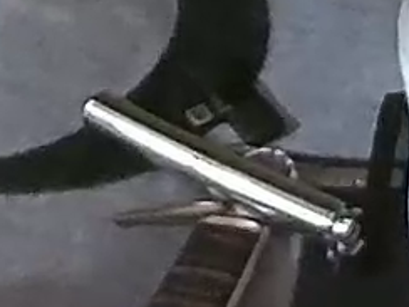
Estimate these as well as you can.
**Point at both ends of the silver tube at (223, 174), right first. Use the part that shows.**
(364, 238) and (86, 101)

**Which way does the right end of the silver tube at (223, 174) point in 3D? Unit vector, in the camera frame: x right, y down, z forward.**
x=0.80, y=0.44, z=-0.41

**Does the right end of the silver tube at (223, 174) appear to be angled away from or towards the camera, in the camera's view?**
towards the camera

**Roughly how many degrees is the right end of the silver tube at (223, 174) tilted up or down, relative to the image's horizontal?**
down by 26 degrees

